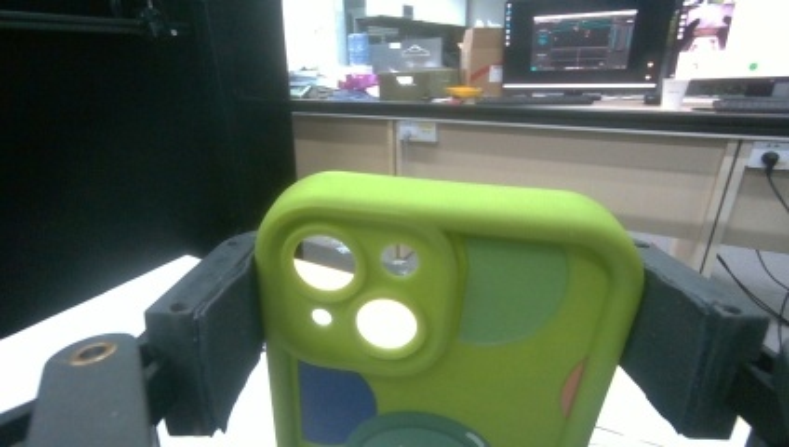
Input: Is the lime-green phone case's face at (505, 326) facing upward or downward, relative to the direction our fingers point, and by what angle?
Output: 0 degrees
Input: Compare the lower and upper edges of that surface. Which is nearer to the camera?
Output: upper
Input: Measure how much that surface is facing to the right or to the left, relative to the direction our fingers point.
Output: left by 5 degrees
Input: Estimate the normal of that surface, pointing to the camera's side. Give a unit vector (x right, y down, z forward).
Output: x=-0.09, y=0.30, z=-0.95
